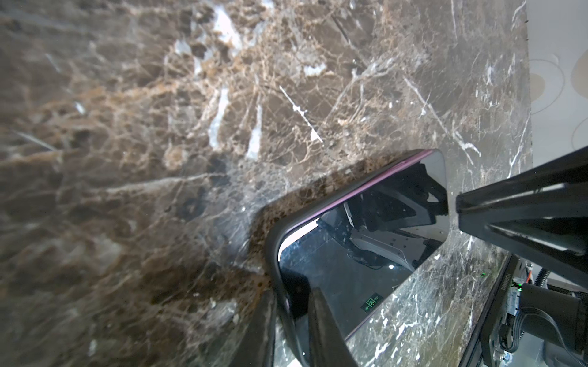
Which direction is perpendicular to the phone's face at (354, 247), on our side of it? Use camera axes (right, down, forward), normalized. [0.52, 0.04, -0.85]
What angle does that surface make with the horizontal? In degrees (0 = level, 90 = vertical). 1 degree
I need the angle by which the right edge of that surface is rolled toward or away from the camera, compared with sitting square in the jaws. 30 degrees away
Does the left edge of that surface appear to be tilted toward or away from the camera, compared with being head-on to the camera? Toward
